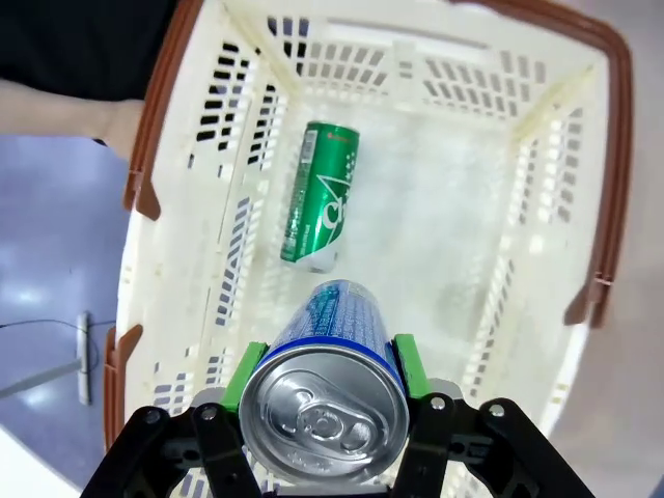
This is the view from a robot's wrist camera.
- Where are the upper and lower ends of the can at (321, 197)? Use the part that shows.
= (336, 125) and (306, 270)
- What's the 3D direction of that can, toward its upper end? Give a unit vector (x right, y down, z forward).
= [0.20, -0.98, -0.05]
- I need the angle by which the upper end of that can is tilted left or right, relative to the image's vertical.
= 12° right
